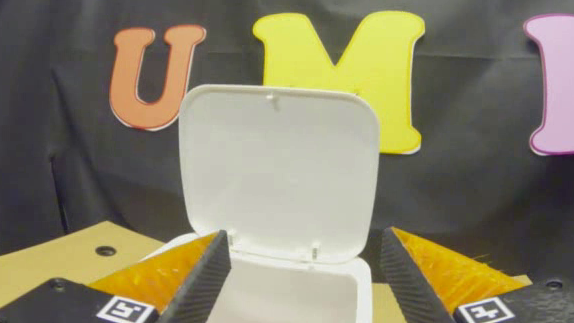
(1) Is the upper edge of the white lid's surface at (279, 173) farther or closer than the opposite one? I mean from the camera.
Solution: closer
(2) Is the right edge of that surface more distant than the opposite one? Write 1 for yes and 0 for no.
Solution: 0
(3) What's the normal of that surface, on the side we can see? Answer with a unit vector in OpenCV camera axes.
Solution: [-0.25, 0.34, -0.91]
